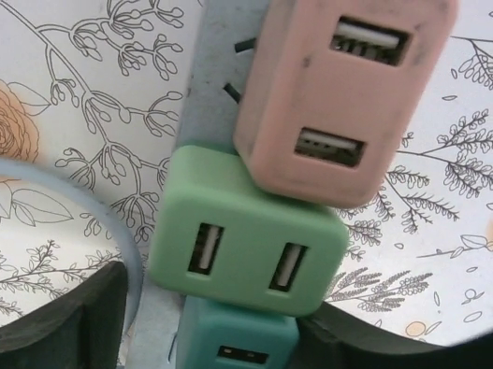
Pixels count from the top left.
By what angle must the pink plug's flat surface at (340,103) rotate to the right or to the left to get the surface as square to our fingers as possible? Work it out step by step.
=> Normal (right, down, forward): (0.07, 0.29, -0.95)
Fingers: (-0.09, -0.69, 0.72)
Result: turn it 4° right
